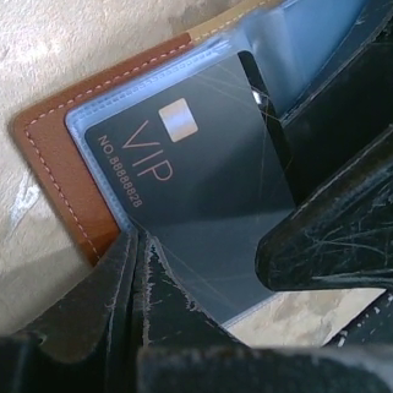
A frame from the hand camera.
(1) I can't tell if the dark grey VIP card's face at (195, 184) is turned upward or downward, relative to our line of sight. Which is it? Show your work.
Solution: Normal (right, down, forward): [0.31, 0.32, -0.90]
Result: Down.
